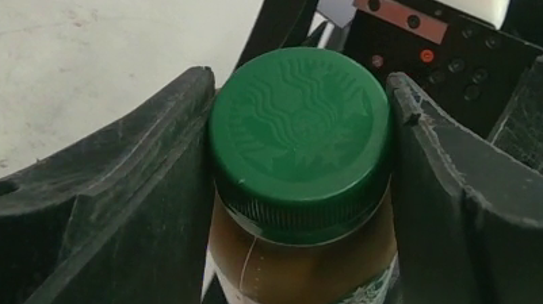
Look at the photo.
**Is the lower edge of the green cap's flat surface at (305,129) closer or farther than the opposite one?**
Closer

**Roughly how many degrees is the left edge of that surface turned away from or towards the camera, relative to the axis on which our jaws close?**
Away by 2 deg

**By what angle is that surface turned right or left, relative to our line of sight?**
Left by 4 deg

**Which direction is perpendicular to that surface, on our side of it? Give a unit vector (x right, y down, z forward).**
[-0.11, -0.47, -0.87]

